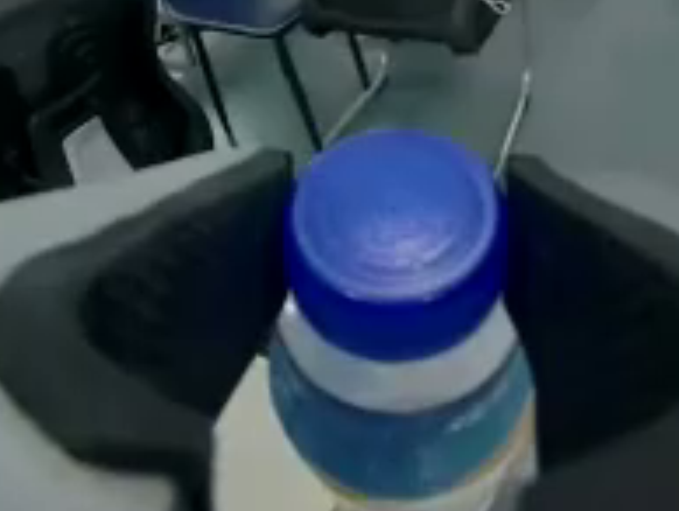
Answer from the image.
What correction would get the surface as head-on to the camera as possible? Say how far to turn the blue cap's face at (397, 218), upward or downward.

Turn it 17° down

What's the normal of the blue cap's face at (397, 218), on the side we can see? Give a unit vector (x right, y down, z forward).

(-0.08, -0.24, -0.97)

